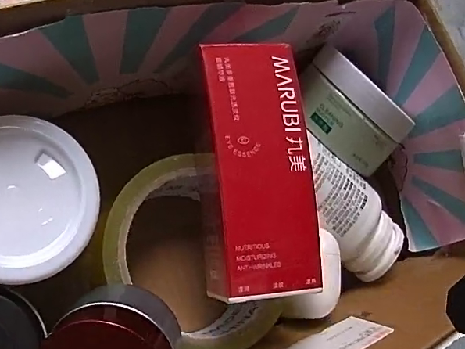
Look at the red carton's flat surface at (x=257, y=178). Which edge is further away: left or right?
the right edge
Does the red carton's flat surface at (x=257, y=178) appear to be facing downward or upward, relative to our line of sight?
upward
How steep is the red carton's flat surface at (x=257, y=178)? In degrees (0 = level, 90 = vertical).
12 deg
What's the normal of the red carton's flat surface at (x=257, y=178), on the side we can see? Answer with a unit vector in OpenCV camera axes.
[0.26, -0.17, -0.95]
